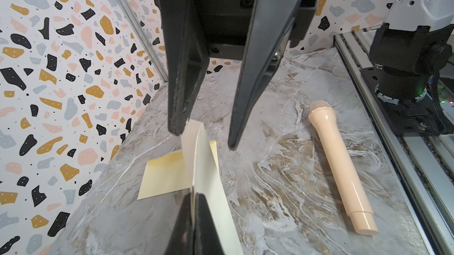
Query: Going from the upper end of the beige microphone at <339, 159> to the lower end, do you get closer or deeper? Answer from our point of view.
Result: Closer
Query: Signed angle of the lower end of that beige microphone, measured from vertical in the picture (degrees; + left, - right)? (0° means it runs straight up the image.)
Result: -20
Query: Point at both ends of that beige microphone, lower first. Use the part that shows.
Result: <366, 235> and <317, 100>
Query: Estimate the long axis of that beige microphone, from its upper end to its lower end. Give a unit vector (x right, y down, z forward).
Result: x=-0.10, y=0.76, z=-0.64
